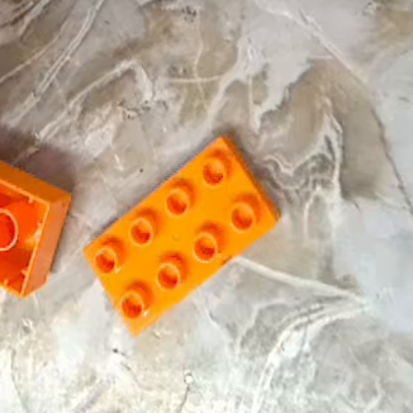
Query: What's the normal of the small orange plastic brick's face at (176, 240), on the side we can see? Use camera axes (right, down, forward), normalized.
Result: [-0.25, 0.16, -0.96]
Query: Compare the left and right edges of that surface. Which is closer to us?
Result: the right edge
